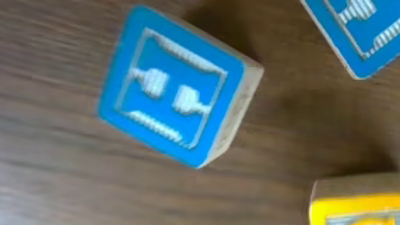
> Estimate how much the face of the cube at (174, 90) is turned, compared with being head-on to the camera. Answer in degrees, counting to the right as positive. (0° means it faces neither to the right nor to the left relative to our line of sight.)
-20
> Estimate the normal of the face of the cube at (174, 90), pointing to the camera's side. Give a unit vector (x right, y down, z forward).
x=-0.30, y=0.06, z=-0.95
